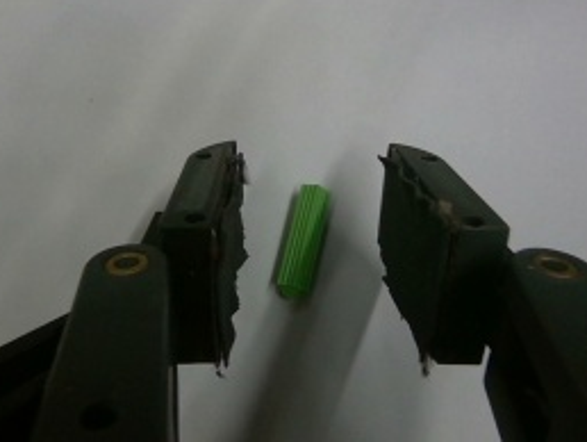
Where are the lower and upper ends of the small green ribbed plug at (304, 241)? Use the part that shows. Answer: (291, 298) and (316, 185)
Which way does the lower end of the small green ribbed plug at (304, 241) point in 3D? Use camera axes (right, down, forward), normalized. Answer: [-0.22, 0.93, -0.30]
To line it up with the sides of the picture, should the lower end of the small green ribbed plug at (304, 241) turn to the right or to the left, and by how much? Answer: turn it right by 13 degrees
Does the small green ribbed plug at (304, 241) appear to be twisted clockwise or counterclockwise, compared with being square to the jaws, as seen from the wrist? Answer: CW
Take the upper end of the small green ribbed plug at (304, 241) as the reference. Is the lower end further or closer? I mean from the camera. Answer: closer
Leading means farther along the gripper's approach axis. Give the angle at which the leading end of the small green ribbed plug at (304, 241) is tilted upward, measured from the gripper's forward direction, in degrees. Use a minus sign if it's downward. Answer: 49
